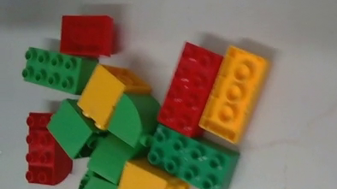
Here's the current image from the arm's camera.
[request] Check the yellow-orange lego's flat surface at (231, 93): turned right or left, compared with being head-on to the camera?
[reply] left
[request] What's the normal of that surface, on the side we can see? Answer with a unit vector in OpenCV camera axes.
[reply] x=-0.47, y=-0.01, z=-0.88
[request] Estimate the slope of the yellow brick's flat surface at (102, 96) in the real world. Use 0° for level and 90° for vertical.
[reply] 0°
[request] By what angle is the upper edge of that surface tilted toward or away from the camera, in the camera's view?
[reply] away by 4°
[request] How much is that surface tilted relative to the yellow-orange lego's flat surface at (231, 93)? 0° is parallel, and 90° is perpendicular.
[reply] 8°
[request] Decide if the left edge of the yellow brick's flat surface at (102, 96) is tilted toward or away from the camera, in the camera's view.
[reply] away
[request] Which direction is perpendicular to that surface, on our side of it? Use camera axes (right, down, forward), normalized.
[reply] x=-0.58, y=-0.06, z=-0.81
